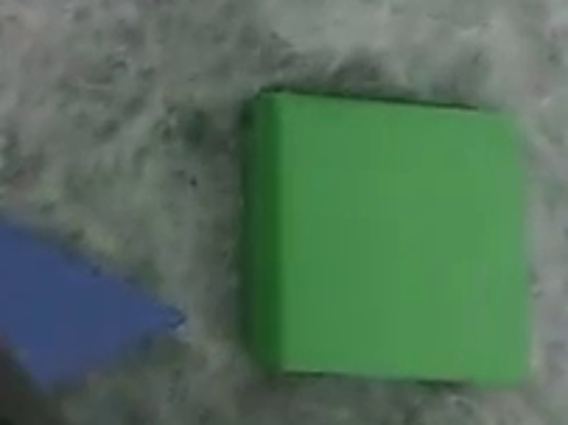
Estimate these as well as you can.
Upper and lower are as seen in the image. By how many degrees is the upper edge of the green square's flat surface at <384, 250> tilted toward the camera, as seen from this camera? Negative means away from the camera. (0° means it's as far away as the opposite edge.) 8
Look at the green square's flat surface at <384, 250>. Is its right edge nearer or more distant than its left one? more distant
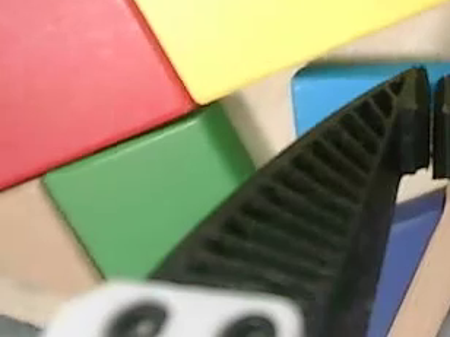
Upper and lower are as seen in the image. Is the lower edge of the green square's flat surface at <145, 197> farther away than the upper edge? yes
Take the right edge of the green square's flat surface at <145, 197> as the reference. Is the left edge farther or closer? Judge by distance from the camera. farther
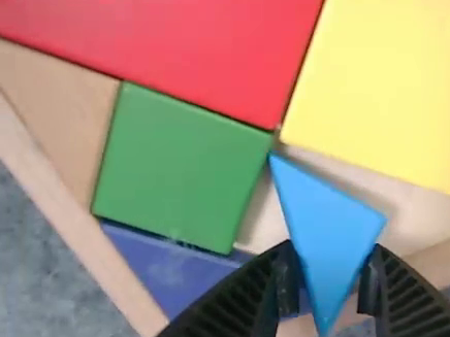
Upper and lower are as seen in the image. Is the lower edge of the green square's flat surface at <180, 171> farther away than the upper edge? yes
